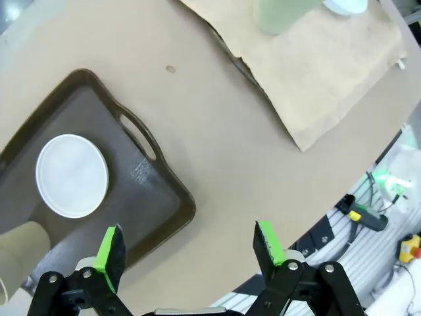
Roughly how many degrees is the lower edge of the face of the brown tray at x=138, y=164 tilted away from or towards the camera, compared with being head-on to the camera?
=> away by 6 degrees
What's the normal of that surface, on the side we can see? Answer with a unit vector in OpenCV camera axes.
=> (0.12, 0.07, -0.99)
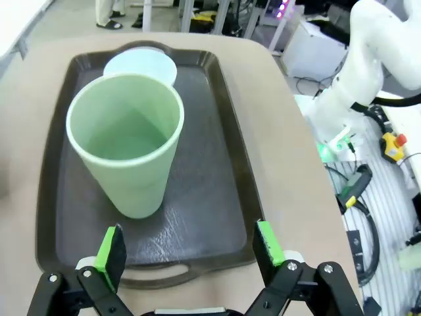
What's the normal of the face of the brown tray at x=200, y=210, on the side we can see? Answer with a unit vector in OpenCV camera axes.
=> (0.20, -0.50, -0.84)
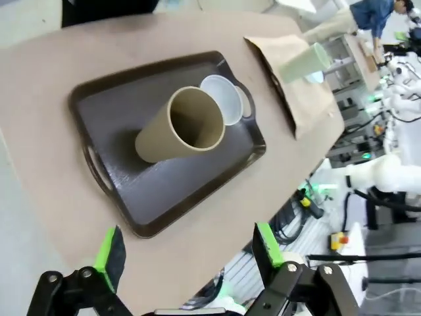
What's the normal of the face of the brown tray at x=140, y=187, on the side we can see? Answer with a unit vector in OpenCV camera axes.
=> (0.59, -0.19, -0.79)
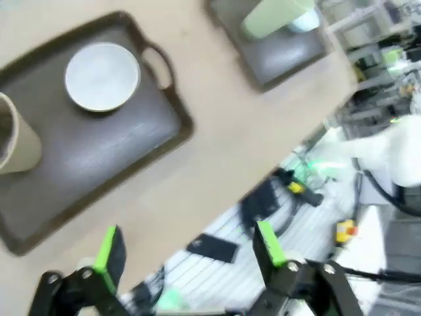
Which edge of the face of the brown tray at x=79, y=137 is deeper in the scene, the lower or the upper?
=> upper
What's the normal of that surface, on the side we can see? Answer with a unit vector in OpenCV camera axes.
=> (0.46, -0.09, -0.88)
